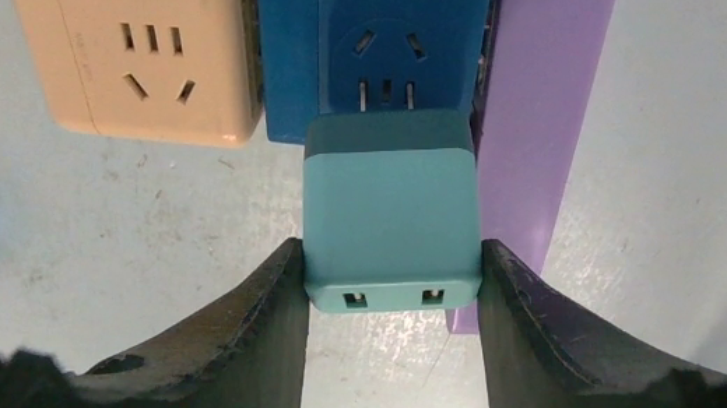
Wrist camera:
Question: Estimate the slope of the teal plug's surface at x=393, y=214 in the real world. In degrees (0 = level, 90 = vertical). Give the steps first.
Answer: Normal (right, down, forward): [-0.07, -0.37, -0.93]
Up: [-0.04, 0.66, -0.75]
Result: 63°.

